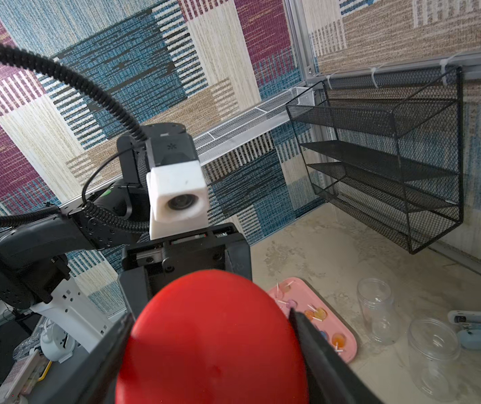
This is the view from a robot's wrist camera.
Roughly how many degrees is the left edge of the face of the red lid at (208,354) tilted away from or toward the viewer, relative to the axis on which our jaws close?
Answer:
Away from the viewer by 1 degree.
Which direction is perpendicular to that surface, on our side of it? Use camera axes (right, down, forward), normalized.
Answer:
[0.08, -0.56, -0.82]
